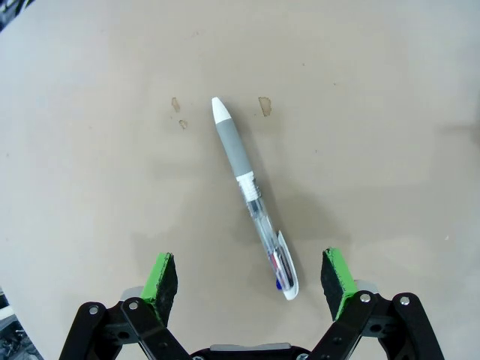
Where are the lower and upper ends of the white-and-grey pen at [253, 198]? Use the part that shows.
[294, 298] and [212, 98]

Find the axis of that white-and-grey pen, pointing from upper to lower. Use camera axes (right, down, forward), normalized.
x=0.38, y=0.92, z=0.09

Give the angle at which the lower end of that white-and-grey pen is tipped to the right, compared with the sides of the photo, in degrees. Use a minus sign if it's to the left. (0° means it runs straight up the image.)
22

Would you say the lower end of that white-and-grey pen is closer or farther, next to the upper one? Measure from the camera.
farther

